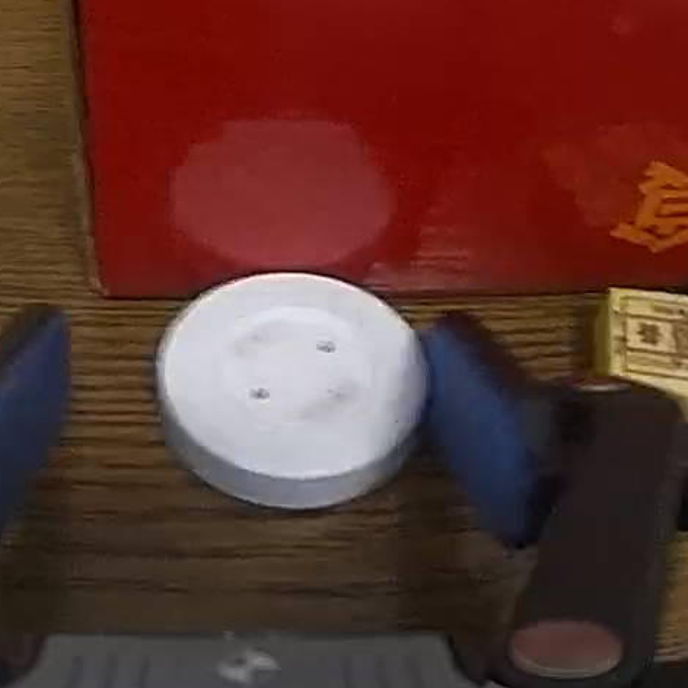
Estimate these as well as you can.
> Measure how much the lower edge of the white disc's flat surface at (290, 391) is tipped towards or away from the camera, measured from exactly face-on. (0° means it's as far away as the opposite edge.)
towards by 34°
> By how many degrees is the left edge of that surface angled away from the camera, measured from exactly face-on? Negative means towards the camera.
-5
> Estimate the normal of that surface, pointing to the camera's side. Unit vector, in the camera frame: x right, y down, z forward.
x=0.10, y=-0.60, z=-0.79
